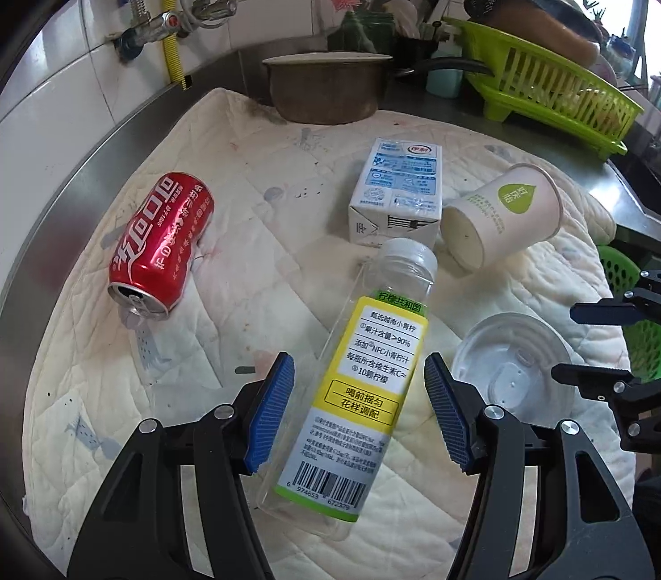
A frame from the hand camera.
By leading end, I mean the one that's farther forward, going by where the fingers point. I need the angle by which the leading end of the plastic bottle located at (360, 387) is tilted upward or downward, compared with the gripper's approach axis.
42 degrees upward
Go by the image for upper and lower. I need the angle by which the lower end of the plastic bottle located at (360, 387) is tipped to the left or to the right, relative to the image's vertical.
20 degrees to the left
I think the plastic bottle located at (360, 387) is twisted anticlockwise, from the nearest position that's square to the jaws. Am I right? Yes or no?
no
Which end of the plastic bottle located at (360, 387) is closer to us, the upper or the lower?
the lower end
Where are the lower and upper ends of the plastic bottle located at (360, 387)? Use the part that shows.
(302, 529) and (410, 239)
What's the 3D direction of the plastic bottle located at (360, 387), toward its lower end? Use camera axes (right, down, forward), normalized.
[-0.38, 0.80, -0.47]
